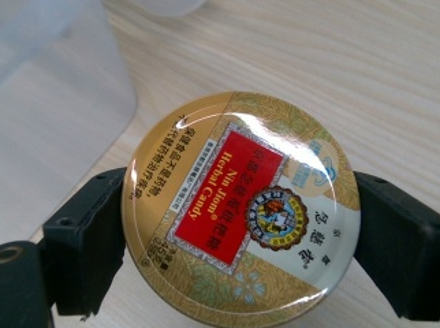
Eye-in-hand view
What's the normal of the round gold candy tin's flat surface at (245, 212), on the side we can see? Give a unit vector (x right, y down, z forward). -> x=0.02, y=-0.23, z=-0.97
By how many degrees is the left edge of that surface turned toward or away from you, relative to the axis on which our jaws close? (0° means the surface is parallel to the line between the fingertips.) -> 2 degrees away
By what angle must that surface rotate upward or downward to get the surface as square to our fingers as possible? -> Turn it 31 degrees down
